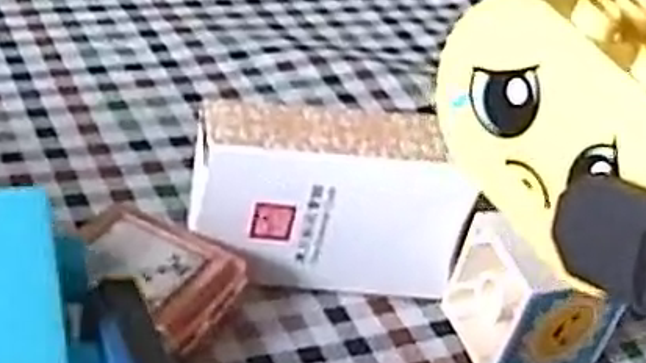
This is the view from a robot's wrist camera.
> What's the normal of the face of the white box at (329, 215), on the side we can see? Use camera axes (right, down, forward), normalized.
[0.14, 0.48, -0.86]
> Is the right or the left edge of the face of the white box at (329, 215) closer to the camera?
The left edge
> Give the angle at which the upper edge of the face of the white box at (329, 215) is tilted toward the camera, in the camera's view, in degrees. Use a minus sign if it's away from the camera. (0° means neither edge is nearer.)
31
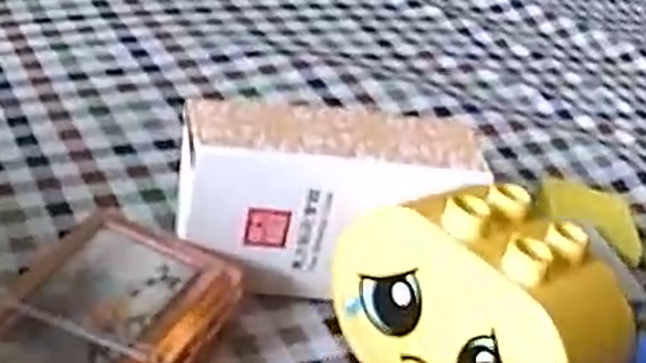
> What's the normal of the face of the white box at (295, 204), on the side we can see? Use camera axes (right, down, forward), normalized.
[0.21, 0.47, -0.86]
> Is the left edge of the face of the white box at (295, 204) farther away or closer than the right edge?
Closer
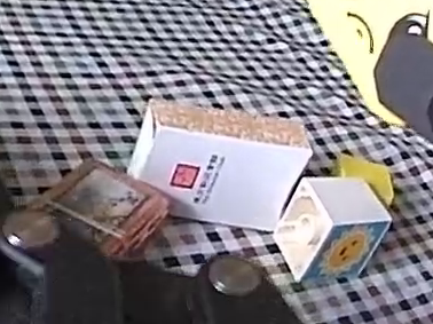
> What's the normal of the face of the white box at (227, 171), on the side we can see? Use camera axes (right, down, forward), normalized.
[0.21, 0.49, -0.85]
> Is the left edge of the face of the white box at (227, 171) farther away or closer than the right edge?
Closer
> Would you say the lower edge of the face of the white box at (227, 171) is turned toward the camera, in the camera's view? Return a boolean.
False
